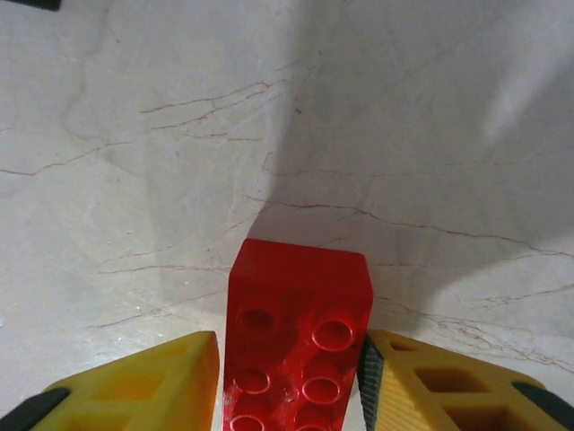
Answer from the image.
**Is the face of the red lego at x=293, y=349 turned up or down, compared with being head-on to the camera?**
down

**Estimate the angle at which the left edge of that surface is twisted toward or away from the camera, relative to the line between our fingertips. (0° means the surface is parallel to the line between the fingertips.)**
away by 2°

